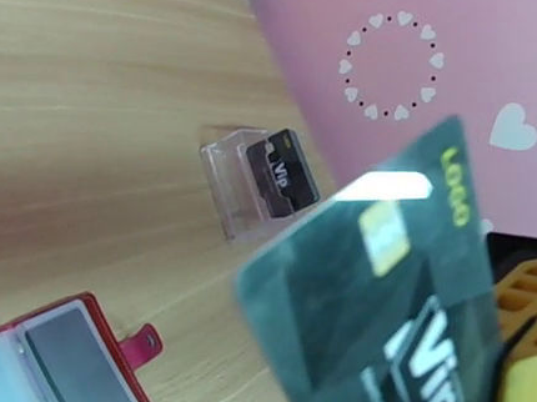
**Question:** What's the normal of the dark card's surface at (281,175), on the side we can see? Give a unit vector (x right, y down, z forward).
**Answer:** (-0.21, -0.22, -0.95)

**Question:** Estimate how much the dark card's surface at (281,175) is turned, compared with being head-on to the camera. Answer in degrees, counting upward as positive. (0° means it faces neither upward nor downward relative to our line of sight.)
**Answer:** 16

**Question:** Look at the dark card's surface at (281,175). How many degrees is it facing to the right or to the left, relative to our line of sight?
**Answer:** Left by 11°

